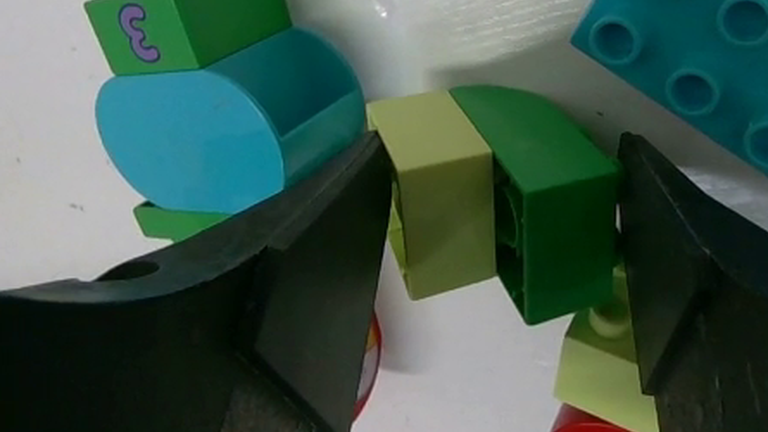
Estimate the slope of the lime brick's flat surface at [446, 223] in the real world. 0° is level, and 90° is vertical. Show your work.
Normal (right, down, forward): (0.17, 0.52, -0.84)
Up: (-0.54, 0.53, -0.66)
Result: 43°.
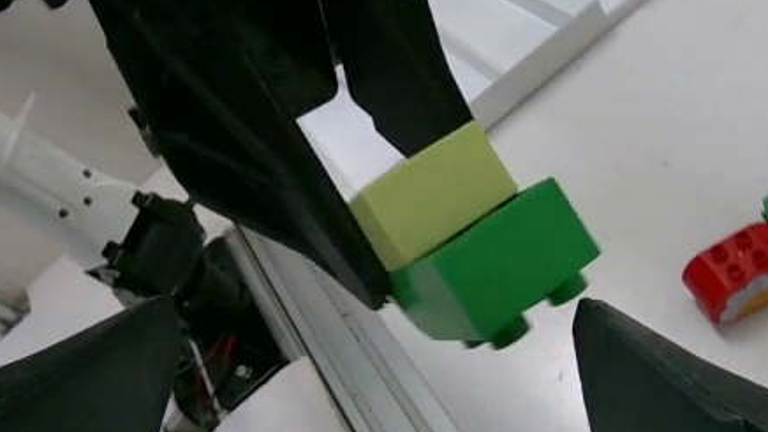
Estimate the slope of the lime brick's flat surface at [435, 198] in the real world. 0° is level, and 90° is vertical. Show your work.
Normal (right, down, forward): (0.18, -0.14, -0.97)
Up: (-0.49, -0.56, -0.67)
Result: 50°.
